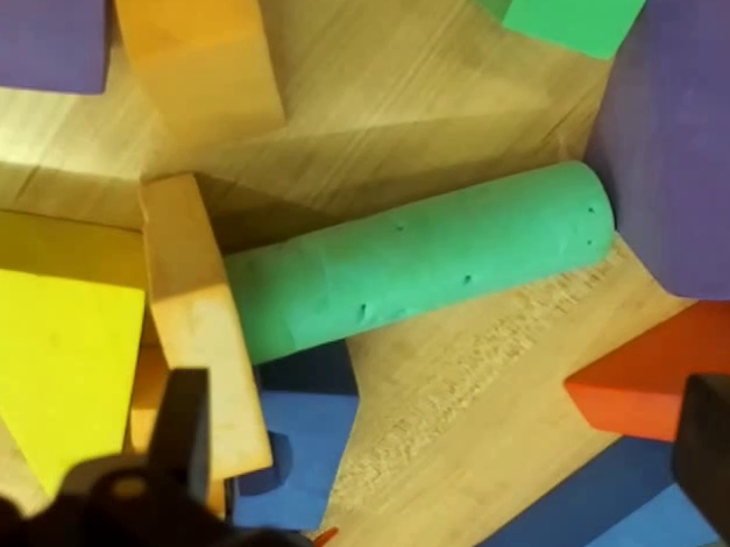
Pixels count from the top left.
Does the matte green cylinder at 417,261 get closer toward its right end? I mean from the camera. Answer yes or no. No
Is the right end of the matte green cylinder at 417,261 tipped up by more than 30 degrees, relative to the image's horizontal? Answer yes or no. No
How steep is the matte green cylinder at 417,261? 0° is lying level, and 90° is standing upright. 9 degrees
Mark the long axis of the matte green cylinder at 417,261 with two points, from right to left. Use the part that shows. 609,202 and 237,317
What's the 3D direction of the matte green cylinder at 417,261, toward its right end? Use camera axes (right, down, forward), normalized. [0.94, -0.29, 0.20]
